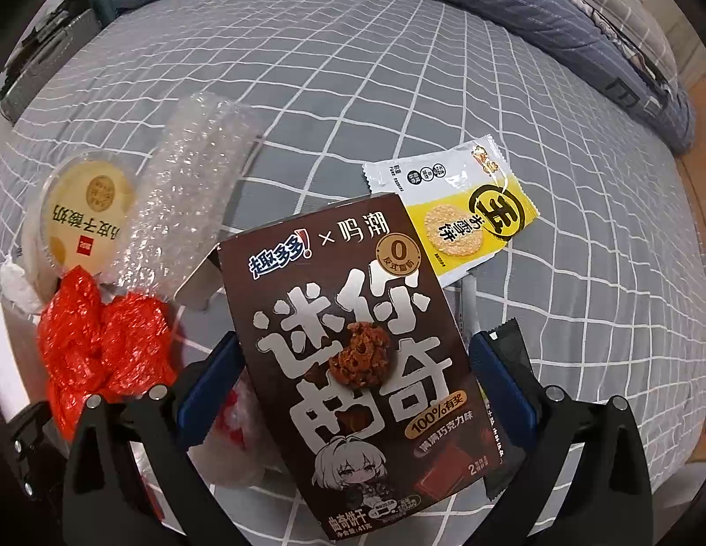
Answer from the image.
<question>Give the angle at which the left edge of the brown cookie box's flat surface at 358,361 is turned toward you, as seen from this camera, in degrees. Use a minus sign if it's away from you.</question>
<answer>10</answer>
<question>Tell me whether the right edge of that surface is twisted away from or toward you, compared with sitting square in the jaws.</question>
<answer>away</answer>
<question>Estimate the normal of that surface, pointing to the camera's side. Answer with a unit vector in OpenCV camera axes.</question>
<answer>x=0.15, y=-0.28, z=-0.95</answer>
